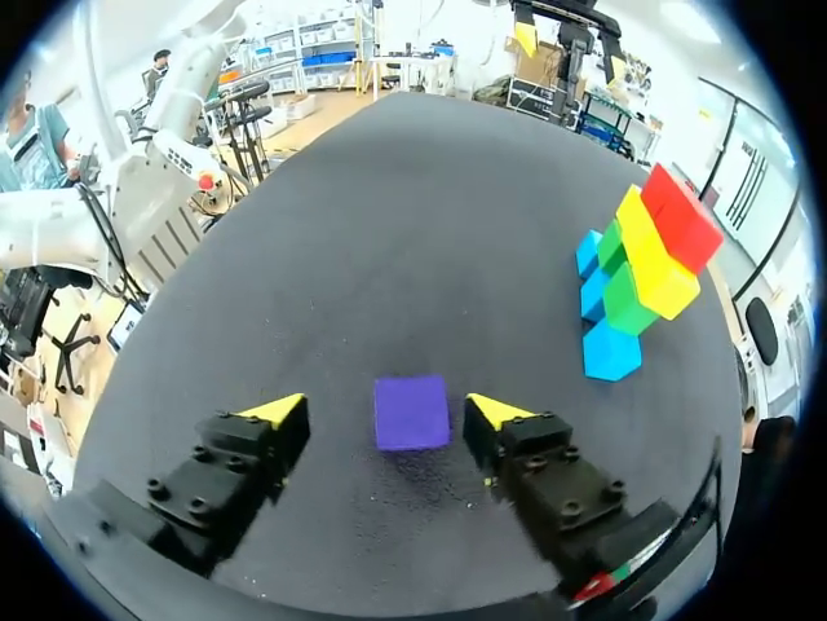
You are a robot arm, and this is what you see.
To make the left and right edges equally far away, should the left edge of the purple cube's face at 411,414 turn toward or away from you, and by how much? turn it away from me by 3°
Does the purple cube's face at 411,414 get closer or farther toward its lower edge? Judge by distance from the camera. closer
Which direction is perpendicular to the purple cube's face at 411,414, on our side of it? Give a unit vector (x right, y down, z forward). x=0.06, y=-0.51, z=-0.86
